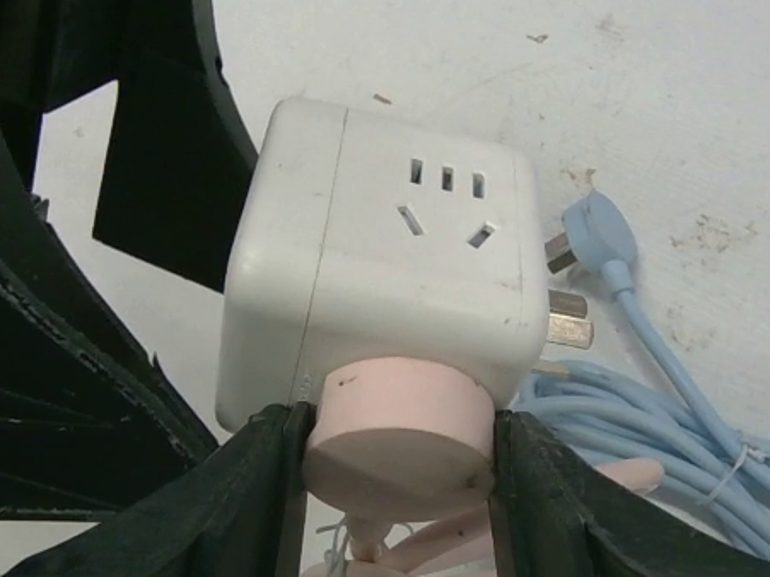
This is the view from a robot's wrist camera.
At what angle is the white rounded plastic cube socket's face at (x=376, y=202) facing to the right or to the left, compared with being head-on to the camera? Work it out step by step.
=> Normal (right, down, forward): x=0.17, y=-0.61, z=-0.77
Result: 13 degrees to the right
